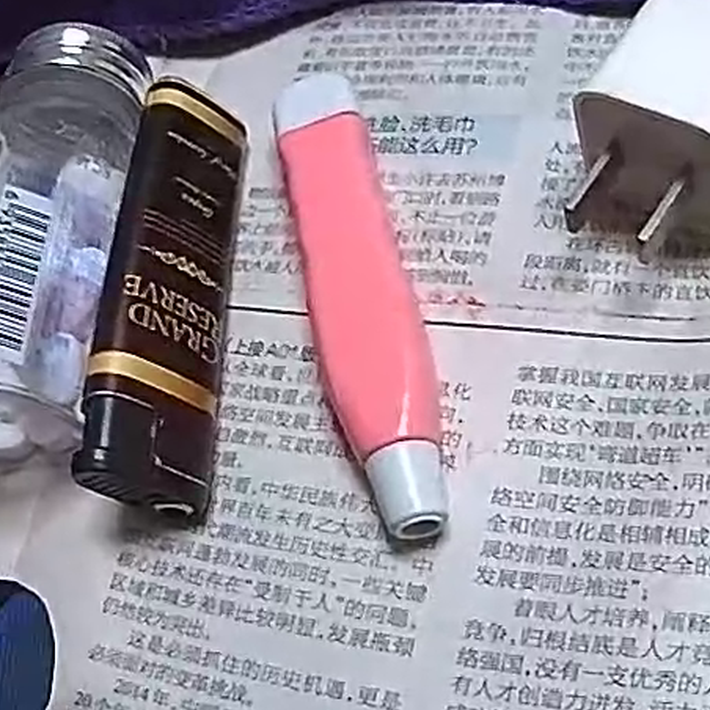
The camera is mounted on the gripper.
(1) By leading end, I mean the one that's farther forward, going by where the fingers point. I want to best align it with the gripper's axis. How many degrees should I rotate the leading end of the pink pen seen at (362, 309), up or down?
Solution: turn it down by 44 degrees
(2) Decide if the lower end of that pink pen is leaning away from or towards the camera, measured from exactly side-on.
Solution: towards the camera
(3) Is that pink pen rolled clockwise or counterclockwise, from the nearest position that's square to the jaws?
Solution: counterclockwise
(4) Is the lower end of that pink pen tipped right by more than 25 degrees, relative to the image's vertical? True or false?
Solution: false
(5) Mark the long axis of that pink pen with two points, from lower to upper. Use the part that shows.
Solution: (423, 543) and (305, 76)
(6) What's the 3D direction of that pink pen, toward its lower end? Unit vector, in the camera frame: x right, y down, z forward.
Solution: (0.21, 0.84, -0.50)
